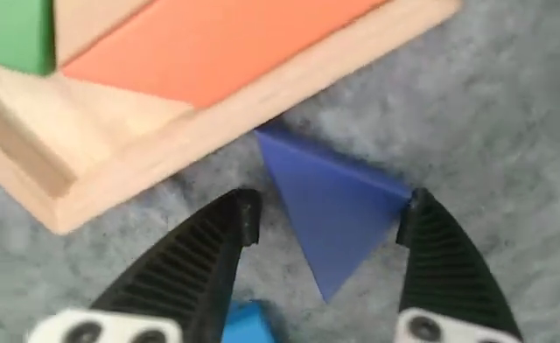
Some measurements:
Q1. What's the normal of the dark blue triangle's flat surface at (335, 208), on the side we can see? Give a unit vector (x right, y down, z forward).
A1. [0.01, 0.56, -0.83]

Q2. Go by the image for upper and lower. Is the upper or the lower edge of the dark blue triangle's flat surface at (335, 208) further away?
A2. Lower.

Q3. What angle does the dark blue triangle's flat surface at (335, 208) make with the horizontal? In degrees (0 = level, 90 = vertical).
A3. 1 degree.

